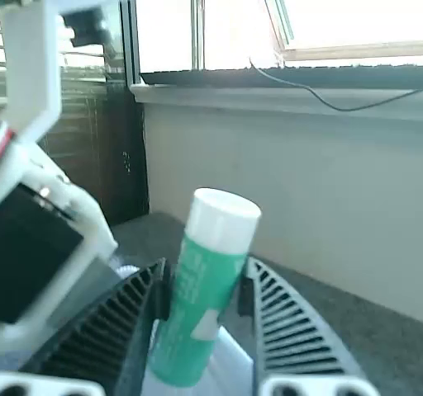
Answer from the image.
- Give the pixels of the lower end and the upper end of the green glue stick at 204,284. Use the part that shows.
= 171,385 and 234,194
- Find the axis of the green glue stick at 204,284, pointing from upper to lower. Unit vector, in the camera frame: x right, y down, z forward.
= x=-0.28, y=0.91, z=0.30
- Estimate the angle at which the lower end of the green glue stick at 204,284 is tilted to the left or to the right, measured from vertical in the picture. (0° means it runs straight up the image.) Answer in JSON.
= {"direction": "left", "degrees": 18}
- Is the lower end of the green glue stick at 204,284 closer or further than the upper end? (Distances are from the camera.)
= Further
